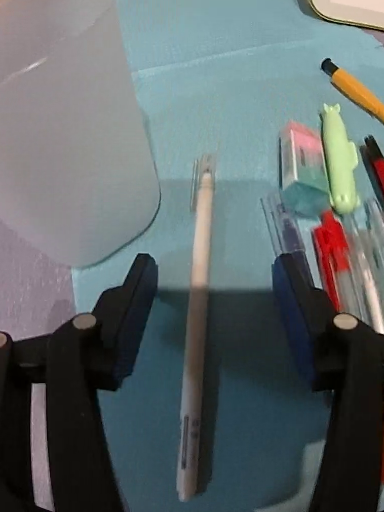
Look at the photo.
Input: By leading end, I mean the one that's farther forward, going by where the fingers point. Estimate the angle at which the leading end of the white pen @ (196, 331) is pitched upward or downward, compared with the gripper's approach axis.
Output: up by 42 degrees
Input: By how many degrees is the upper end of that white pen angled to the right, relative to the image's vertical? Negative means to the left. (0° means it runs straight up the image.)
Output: 4
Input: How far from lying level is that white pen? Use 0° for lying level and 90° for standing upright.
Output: 0 degrees
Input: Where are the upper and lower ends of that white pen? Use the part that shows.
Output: (208, 155) and (187, 501)
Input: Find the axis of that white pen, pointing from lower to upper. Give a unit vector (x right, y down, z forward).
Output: x=0.08, y=-0.94, z=0.32
